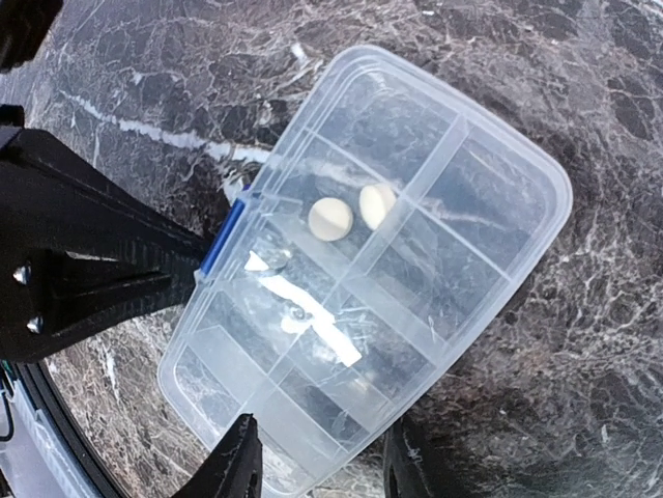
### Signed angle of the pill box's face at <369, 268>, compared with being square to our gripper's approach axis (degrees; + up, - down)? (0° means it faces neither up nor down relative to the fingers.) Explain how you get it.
Normal (right, down, forward): [-0.37, 0.03, -0.93]
Fingers: [-0.02, -0.43, 0.90]
Result: 24

